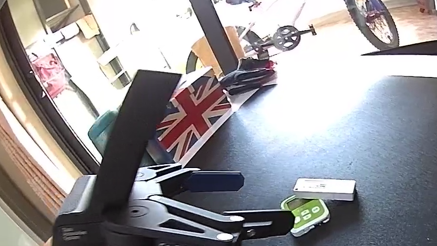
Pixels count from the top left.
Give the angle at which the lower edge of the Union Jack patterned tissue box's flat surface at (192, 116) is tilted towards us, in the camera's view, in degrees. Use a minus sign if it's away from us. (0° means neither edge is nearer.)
3

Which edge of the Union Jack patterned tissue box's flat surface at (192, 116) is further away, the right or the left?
the right edge

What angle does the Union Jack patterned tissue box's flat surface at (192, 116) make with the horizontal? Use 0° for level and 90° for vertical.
90 degrees

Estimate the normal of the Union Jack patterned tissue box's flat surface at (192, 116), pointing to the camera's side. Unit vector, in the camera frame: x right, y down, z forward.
[0.58, -0.01, -0.81]

